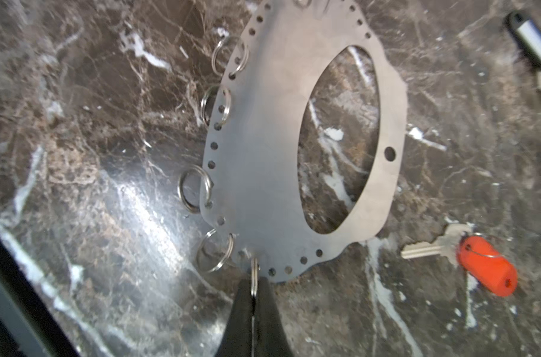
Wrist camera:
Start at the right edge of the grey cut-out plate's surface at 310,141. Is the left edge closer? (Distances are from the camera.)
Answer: yes
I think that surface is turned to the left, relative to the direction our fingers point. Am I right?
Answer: no
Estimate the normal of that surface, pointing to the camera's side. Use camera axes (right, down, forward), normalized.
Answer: (0.22, -0.05, -0.97)
